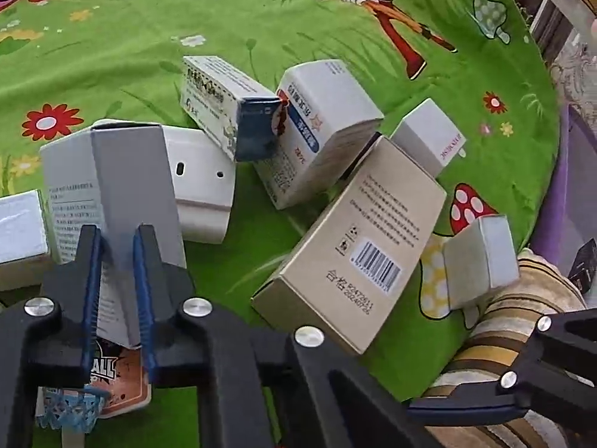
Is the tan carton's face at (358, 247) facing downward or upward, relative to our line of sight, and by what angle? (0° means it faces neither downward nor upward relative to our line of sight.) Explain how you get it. Normal (right, down, forward): (0.32, -0.39, -0.86)
Result: 22° upward
